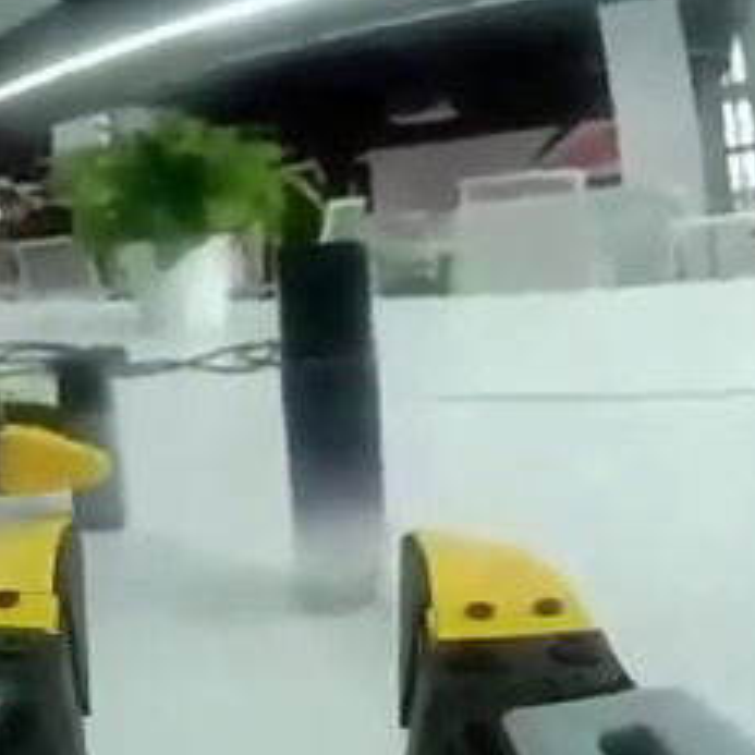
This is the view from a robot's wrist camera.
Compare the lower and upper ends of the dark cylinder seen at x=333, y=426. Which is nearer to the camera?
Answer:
upper
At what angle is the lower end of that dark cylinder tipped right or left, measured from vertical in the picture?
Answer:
5 degrees right
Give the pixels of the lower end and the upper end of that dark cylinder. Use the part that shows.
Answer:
x=346, y=607 and x=317, y=245
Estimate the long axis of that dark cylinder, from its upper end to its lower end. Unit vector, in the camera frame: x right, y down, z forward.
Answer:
(0.08, 0.98, 0.19)
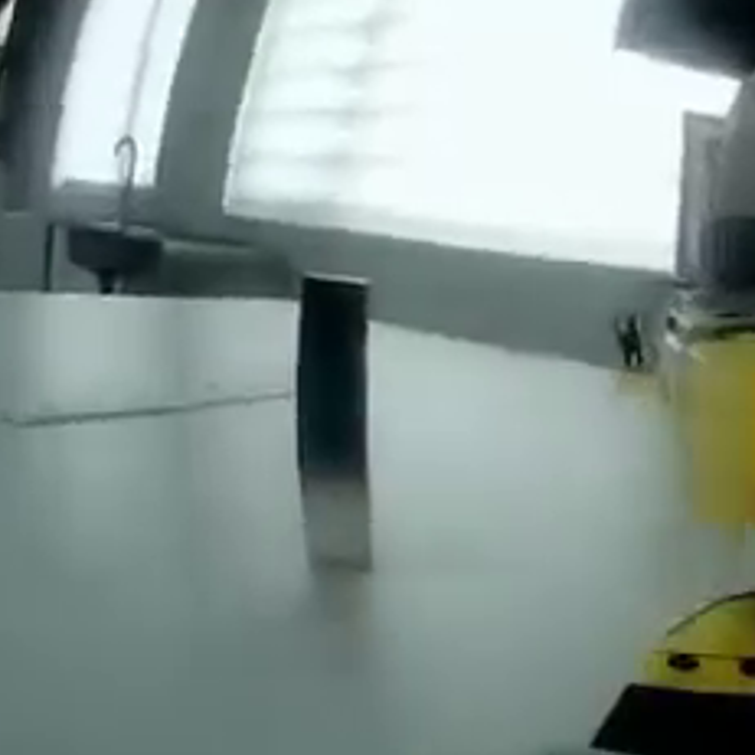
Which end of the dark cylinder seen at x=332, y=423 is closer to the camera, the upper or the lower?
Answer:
upper
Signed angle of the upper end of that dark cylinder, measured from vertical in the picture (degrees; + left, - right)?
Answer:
0
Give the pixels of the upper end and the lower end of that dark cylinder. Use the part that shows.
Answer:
x=339, y=277 and x=341, y=570
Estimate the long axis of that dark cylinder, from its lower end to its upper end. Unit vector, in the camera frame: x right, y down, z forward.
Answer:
(0.07, -0.98, -0.20)
